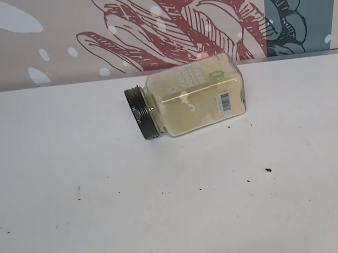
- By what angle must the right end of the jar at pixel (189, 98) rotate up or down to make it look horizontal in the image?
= turn it 20° down
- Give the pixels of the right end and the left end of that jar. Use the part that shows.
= (242, 79) and (134, 118)
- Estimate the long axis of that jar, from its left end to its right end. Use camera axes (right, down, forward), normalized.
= (0.92, -0.38, 0.04)
